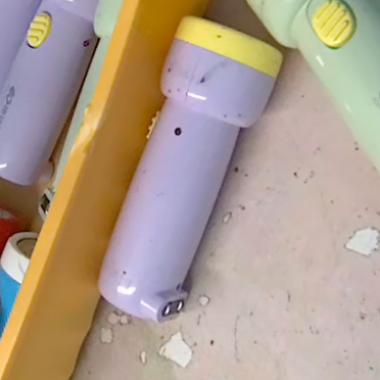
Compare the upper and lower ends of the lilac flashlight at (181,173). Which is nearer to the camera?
The upper end.
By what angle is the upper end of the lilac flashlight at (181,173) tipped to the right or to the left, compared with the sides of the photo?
To the right by 21 deg.
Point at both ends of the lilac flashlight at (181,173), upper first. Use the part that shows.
(236,31) and (127,313)
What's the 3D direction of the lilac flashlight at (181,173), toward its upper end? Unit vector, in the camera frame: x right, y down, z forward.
[0.38, -0.91, -0.18]
